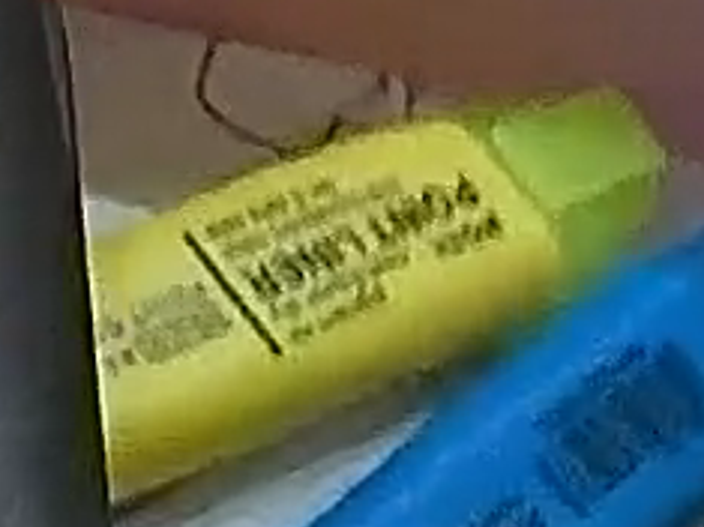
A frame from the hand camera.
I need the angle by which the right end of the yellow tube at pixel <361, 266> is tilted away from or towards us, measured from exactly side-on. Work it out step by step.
Ends: right <655, 140>; left <65, 393>
Axis, left to right (right, down, forward): (0.65, -0.28, 0.70)
Result: 47° away
